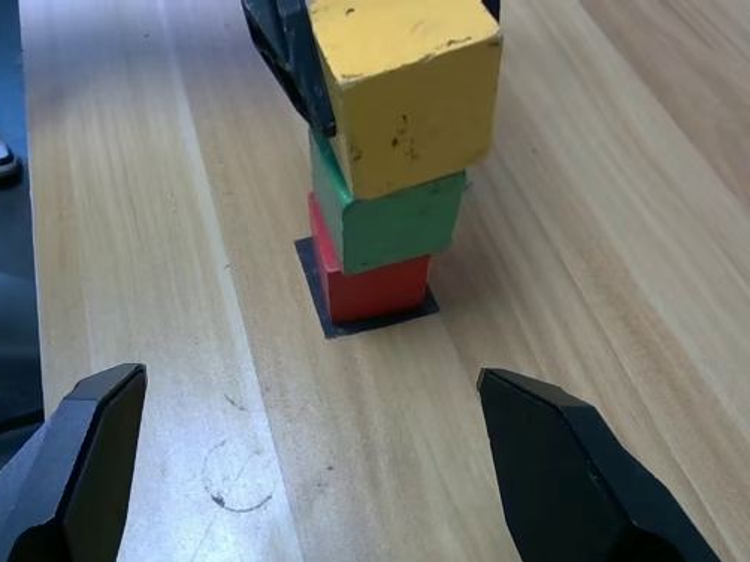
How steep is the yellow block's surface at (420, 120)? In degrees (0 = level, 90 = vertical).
85 degrees
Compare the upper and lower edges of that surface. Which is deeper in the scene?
The lower edge
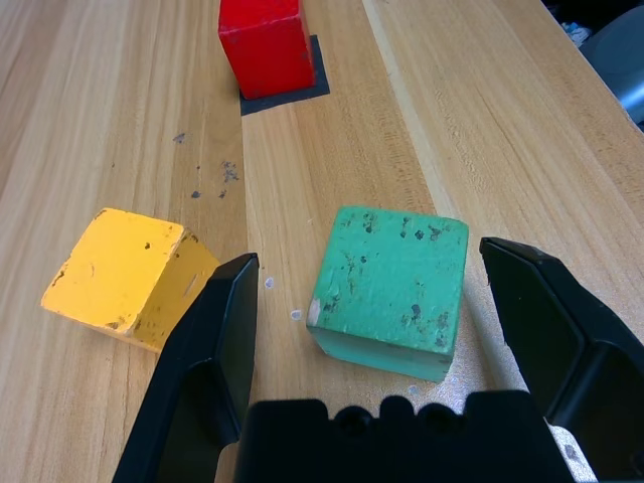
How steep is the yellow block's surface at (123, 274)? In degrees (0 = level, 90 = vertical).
1 degree
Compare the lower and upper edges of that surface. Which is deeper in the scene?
The upper edge
